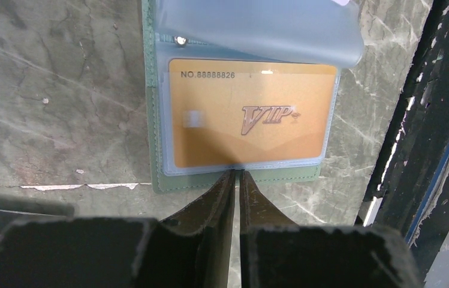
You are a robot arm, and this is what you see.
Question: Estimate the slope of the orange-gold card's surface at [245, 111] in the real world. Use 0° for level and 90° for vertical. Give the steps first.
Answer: Normal (right, down, forward): x=0.19, y=0.40, z=-0.89
Up: x=0.24, y=0.36, z=-0.90
Result: 4°

